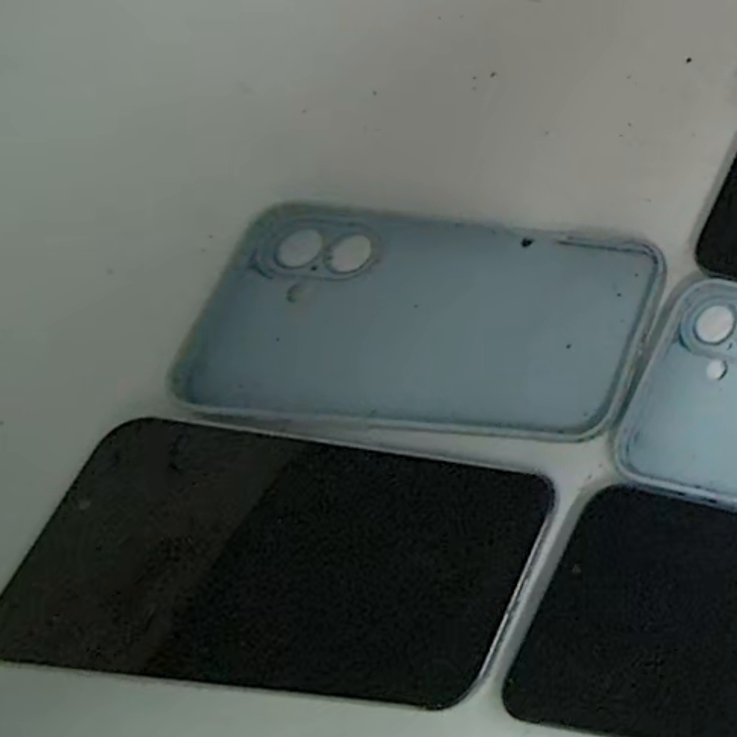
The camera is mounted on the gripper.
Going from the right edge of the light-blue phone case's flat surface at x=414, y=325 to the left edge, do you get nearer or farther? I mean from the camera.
farther
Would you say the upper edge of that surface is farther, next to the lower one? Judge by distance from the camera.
yes
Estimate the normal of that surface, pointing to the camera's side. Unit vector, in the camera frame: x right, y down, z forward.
[-0.38, -0.26, -0.89]
